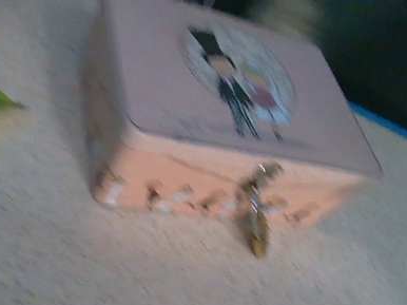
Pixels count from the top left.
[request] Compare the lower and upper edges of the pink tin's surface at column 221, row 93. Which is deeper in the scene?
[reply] upper
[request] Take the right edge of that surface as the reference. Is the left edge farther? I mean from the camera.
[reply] no
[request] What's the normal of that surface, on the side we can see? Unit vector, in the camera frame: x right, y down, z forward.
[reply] [0.48, -0.62, -0.61]
